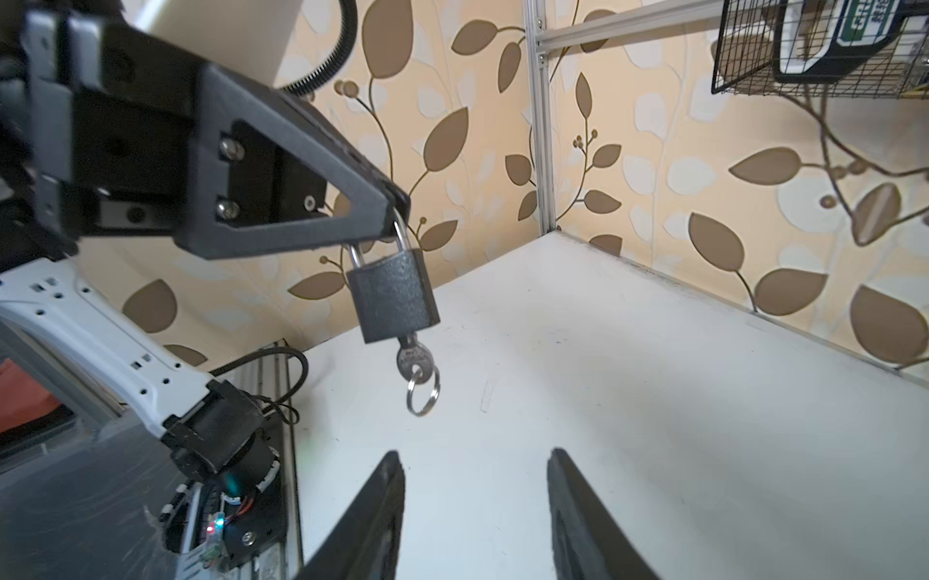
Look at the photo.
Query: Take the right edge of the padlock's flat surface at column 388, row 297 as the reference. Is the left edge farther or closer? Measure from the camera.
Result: Farther
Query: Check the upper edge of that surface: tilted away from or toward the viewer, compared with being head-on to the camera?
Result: Toward
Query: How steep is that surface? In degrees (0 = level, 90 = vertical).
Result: 65°
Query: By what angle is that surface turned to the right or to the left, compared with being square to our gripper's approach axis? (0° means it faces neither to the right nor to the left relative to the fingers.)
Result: 13° left
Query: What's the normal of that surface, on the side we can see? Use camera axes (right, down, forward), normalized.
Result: (-0.25, 0.17, -0.95)
